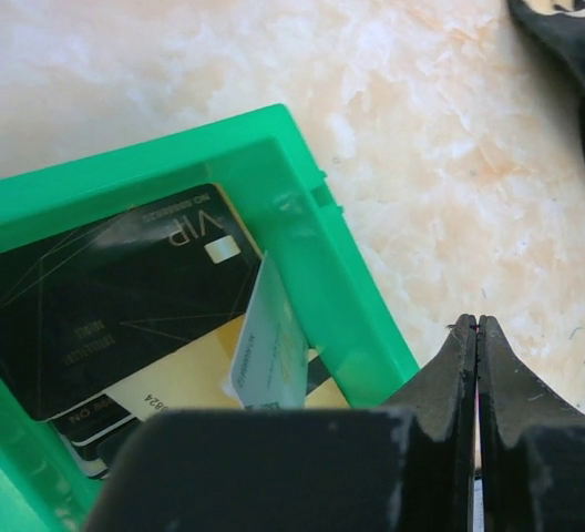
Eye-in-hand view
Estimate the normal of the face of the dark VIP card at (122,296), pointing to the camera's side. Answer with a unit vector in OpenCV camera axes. [0.33, -0.19, -0.92]
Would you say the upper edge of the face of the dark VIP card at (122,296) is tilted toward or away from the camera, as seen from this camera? away from the camera
